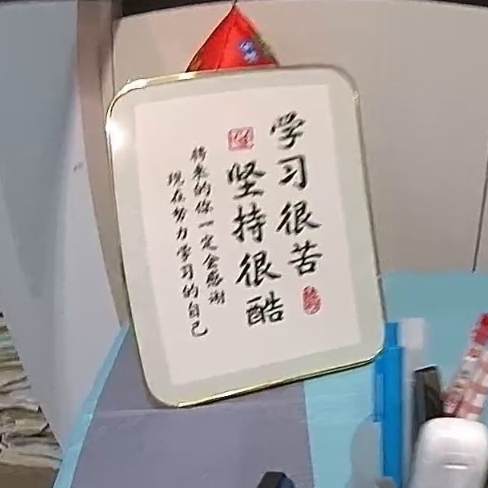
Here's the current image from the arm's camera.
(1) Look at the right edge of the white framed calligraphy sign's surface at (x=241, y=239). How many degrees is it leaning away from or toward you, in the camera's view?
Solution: 6 degrees away
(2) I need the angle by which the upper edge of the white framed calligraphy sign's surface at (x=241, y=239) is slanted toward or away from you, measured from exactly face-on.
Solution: 4 degrees away
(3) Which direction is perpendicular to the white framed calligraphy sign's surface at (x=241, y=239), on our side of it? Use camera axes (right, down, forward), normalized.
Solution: (0.11, -0.06, -0.99)
